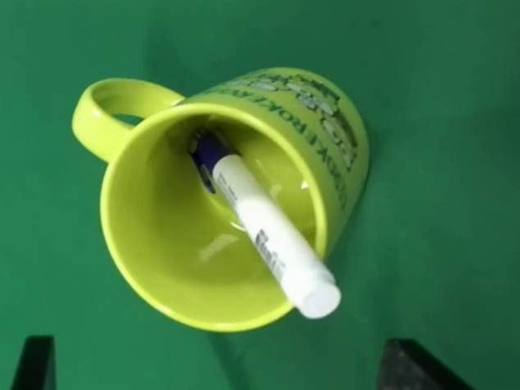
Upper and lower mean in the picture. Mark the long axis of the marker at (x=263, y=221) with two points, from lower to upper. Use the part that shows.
(x=331, y=312) and (x=197, y=132)
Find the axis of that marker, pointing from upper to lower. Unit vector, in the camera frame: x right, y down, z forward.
(0.35, 0.45, -0.82)
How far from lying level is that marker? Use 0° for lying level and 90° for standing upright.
51 degrees
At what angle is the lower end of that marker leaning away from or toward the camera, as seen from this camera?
toward by 55 degrees
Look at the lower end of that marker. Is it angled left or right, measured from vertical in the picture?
right
